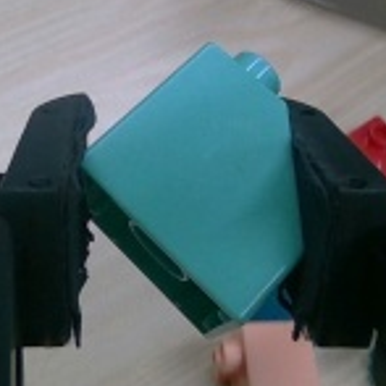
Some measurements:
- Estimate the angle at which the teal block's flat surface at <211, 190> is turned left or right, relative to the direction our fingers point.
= 1 degree right
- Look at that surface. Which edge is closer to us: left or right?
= left
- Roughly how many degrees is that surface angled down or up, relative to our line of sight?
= 19 degrees up
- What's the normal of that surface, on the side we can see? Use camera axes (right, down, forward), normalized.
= (0.12, -0.32, -0.94)
